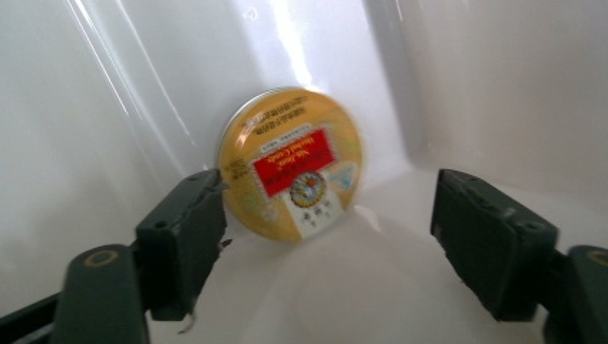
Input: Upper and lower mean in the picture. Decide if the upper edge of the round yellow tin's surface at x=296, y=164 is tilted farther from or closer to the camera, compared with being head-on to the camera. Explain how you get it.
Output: Normal (right, down, forward): [0.26, 0.24, -0.94]
Result: closer
